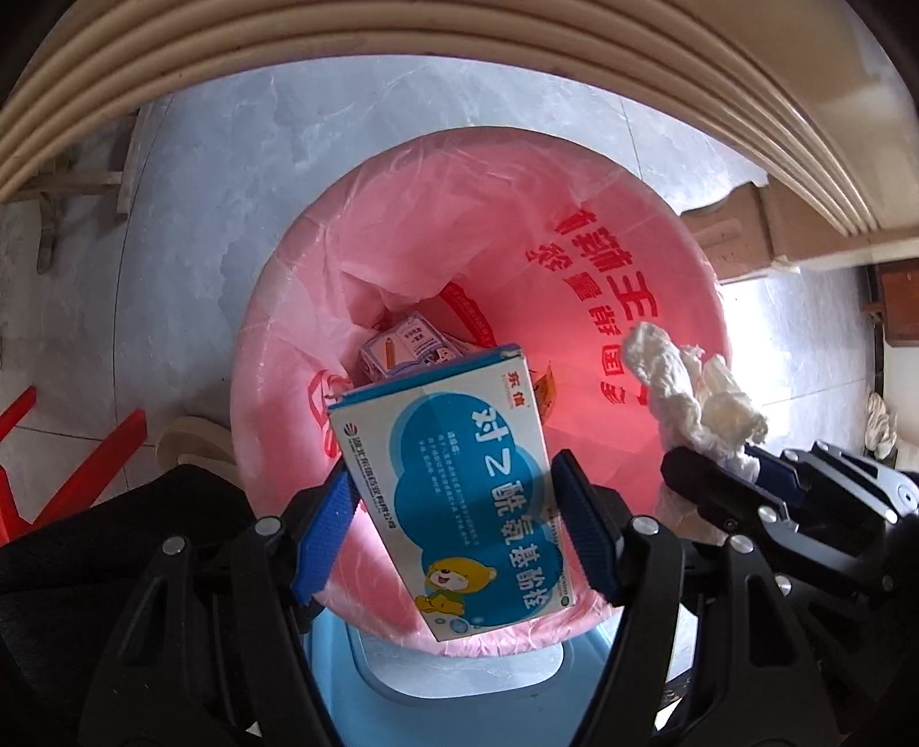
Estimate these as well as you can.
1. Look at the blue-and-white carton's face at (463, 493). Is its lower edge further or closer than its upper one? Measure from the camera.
further
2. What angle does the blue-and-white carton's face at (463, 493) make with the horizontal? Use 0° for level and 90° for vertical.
12°
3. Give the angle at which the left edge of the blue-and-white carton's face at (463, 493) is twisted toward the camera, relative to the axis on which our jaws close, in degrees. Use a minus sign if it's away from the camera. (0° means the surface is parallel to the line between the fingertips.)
2
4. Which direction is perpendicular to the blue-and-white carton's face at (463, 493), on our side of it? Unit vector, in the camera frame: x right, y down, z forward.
(0.05, 0.15, -0.99)
